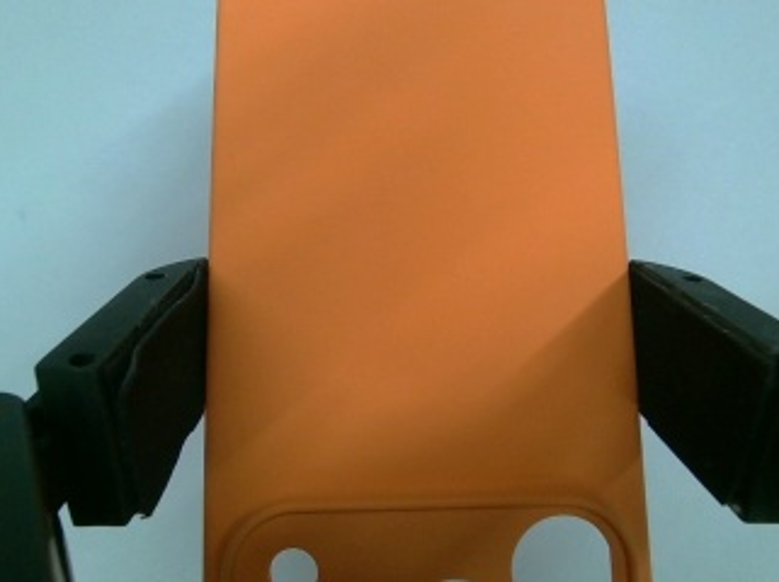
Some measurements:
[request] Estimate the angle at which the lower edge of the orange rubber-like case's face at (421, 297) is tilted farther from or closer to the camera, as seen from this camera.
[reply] Closer to the camera by 7°
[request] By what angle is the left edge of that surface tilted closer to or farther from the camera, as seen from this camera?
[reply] Closer to the camera by 4°
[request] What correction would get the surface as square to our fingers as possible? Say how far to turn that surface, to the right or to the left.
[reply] 0°
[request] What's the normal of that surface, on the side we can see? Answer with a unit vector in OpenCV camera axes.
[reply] (0.02, -0.13, -0.99)
